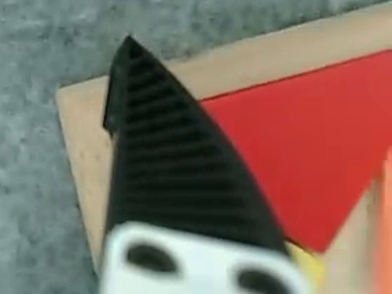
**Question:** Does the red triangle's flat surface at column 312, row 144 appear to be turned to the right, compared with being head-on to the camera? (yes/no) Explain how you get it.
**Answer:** Normal (right, down, forward): [0.36, 0.34, -0.87]
Result: Yes

